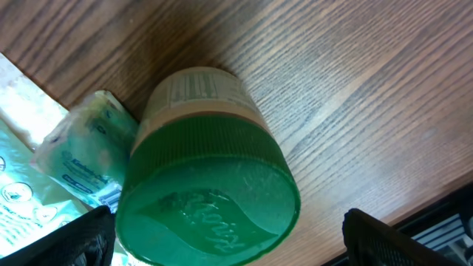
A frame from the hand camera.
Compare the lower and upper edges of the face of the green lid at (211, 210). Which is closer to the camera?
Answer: the upper edge
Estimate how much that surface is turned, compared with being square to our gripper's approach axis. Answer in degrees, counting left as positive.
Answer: -10
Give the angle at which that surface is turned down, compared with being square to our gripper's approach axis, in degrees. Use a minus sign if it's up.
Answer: 6
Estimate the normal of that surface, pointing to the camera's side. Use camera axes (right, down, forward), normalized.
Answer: [0.16, 0.51, -0.84]
